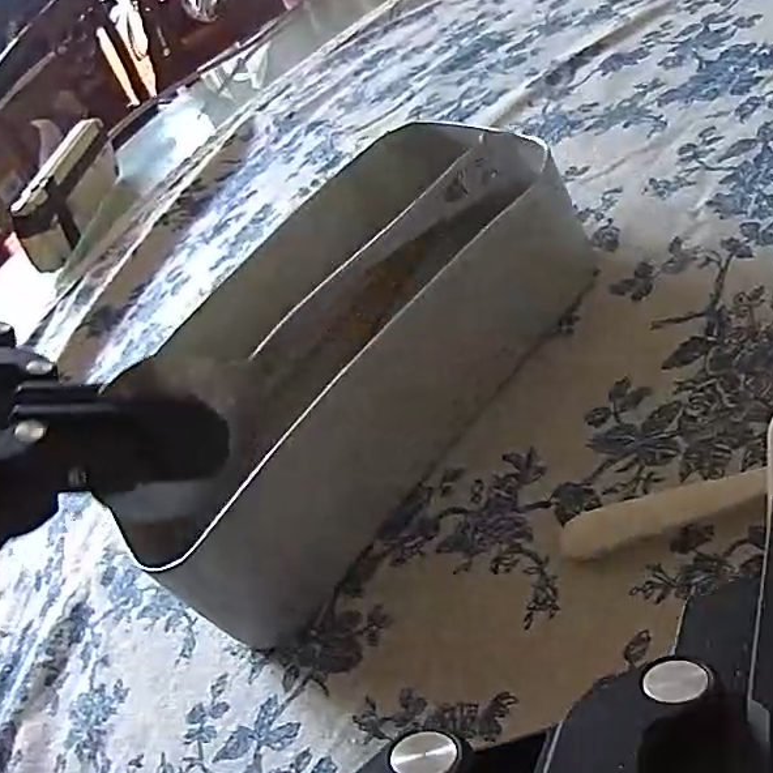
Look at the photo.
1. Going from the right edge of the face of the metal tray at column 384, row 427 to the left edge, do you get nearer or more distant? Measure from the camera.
Nearer.
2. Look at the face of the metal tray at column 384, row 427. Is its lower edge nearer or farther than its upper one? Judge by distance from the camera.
Farther.
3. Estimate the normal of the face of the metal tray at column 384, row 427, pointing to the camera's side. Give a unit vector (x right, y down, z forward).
(0.53, 0.32, -0.79)
